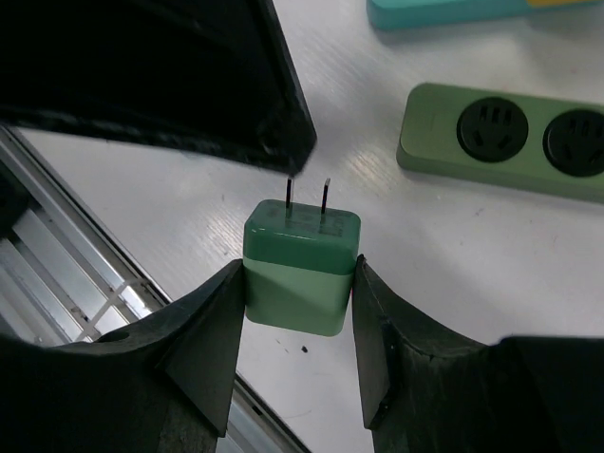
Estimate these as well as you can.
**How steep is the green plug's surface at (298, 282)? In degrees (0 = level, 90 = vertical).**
34 deg

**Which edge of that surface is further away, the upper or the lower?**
The lower edge

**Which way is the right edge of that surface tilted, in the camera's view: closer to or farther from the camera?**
Closer to the camera

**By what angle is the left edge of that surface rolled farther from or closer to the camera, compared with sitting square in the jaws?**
8 deg farther from the camera

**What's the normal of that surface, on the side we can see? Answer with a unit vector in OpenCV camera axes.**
x=-0.17, y=0.47, z=-0.86

